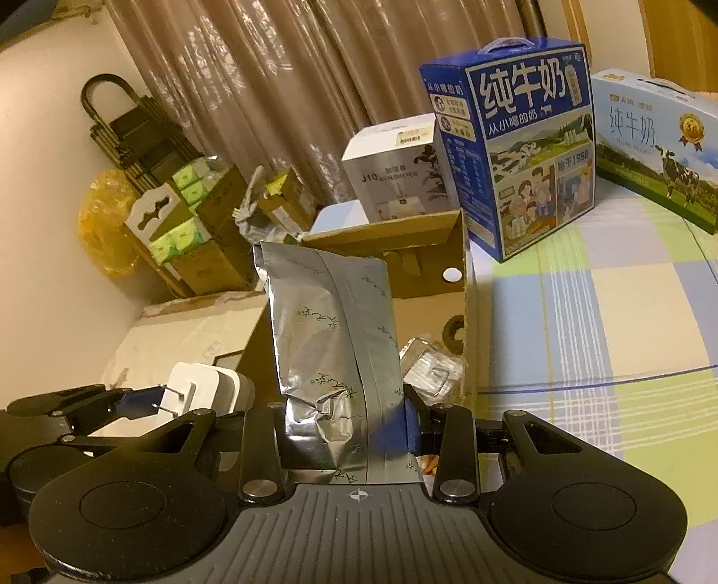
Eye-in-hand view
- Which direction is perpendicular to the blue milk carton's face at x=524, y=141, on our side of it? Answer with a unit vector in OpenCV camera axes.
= [0.30, 0.56, -0.77]
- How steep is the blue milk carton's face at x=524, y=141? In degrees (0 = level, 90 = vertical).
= 89°.
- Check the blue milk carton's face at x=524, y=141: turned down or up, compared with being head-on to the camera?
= Down.
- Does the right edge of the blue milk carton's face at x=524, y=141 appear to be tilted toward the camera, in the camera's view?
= No.
